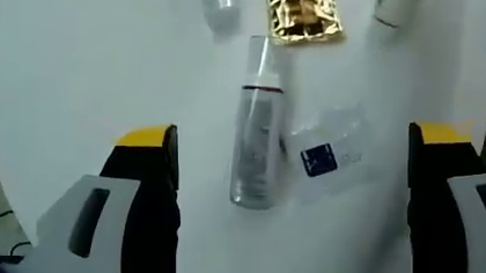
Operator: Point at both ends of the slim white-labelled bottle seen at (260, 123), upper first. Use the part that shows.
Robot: (269, 36) and (253, 208)
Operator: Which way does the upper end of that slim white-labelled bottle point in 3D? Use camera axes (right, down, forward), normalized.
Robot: [0.11, -0.99, 0.05]
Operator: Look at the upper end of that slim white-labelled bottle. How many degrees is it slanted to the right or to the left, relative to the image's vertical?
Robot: To the right by 5°.
